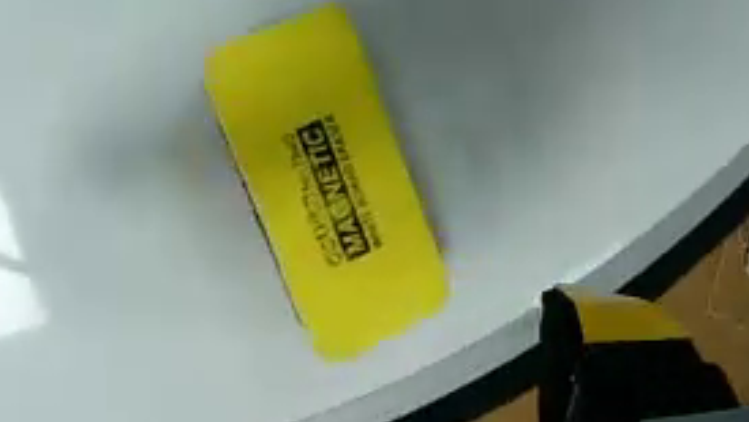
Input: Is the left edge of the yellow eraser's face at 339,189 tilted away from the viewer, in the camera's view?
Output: No.
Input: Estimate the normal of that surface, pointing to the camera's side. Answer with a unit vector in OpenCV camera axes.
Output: [0.32, 0.14, -0.94]
